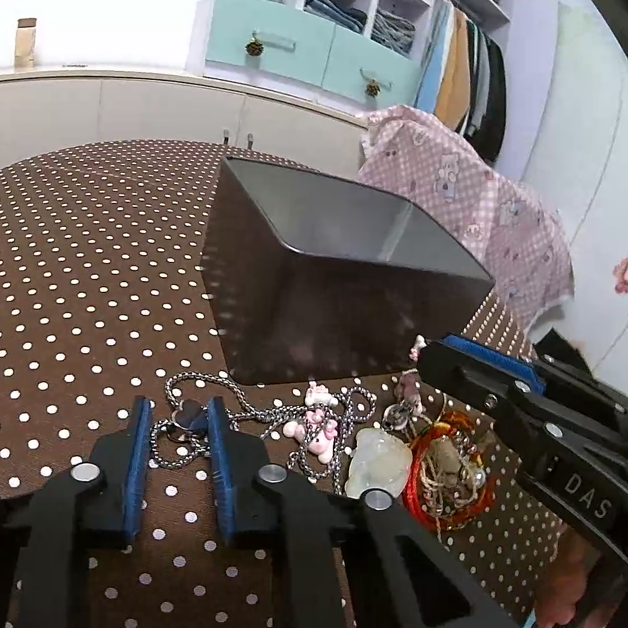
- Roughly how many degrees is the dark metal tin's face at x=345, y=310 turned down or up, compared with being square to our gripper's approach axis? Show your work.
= Normal (right, down, forward): [0.38, 0.68, -0.63]
Fingers: [-0.37, -0.24, 0.89]
Result: down by 29°
